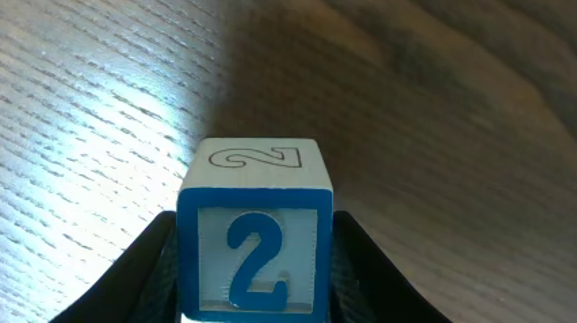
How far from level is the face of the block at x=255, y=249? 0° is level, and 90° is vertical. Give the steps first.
Normal (right, down, forward): [0.04, 0.25, -0.97]
Up: [0.05, 0.35, -0.94]
Result: 6 degrees
